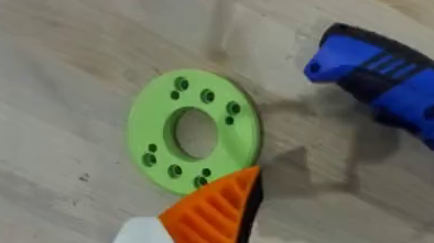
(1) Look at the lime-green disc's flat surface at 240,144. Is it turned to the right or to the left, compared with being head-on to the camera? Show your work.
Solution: Normal (right, down, forward): x=-0.30, y=0.01, z=-0.96
Result: Left
